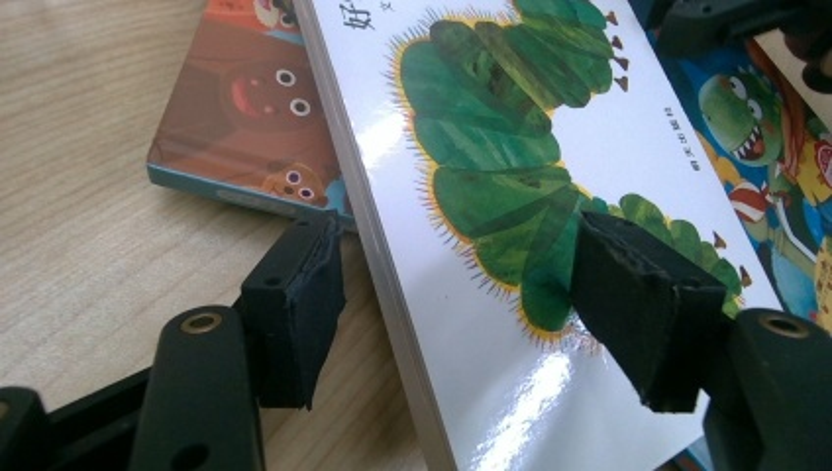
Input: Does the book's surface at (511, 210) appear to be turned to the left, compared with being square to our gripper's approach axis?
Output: No
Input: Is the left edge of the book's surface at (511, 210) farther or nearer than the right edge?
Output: Nearer
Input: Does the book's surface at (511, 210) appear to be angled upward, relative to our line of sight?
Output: Yes
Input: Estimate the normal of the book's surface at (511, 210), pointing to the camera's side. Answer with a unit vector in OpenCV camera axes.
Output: [0.37, -0.32, -0.87]
